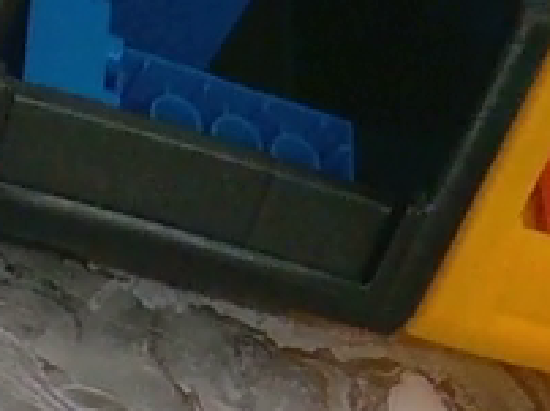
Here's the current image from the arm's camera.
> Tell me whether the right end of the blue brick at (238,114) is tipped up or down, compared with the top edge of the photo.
Down.
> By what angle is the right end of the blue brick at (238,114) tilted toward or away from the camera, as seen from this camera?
Away by 22°.
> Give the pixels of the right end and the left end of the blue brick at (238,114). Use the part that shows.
(363,154) and (115,74)
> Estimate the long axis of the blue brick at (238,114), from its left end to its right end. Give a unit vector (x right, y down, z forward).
[0.86, 0.29, 0.41]
